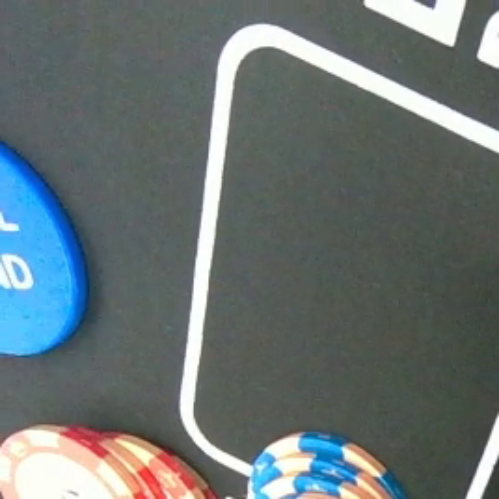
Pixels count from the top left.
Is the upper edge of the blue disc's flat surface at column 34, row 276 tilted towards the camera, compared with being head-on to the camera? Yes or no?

Yes.

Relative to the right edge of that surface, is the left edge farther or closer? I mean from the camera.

Farther.

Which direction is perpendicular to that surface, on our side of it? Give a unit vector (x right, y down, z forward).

(-0.55, 0.26, -0.79)

